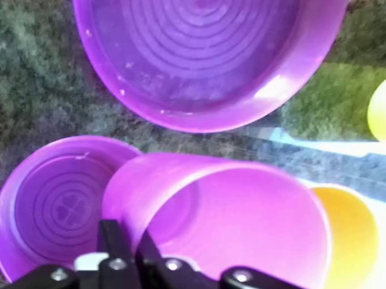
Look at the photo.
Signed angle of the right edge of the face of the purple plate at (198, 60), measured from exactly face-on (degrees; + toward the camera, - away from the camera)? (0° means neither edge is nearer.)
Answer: -28
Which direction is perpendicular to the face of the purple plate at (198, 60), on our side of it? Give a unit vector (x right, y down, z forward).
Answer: [0.46, 0.16, -0.87]
